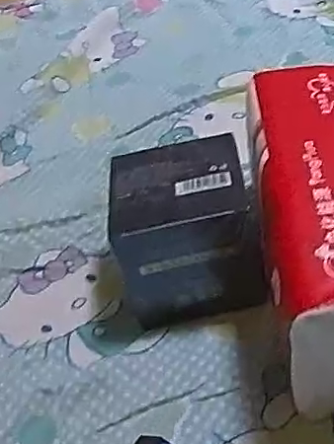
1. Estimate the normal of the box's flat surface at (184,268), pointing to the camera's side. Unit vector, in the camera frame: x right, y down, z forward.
x=0.05, y=0.60, z=-0.80
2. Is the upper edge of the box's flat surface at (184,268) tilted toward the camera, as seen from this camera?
yes
